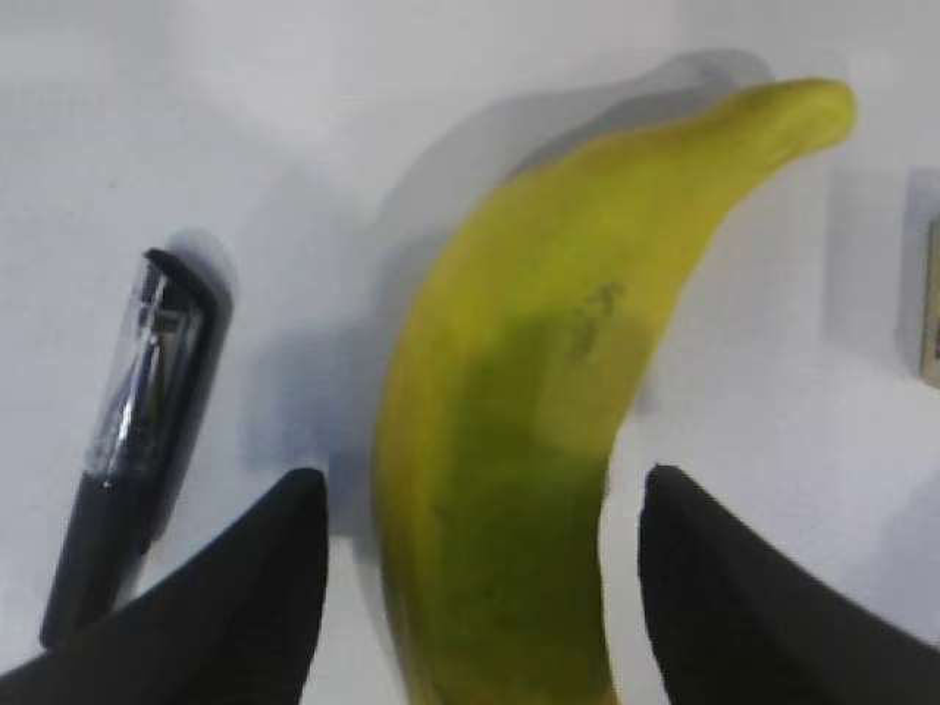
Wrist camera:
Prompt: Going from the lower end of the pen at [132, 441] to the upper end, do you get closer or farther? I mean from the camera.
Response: Closer.

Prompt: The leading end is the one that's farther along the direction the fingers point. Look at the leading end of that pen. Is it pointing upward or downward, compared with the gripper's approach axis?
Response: Up.

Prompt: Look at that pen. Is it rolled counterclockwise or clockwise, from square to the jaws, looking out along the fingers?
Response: CW.

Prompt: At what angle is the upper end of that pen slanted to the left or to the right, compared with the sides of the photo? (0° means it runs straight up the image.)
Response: Right by 16 degrees.

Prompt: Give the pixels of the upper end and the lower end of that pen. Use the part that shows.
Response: [185, 257] and [73, 649]

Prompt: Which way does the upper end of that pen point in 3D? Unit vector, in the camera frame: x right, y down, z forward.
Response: (0.30, -0.95, -0.10)

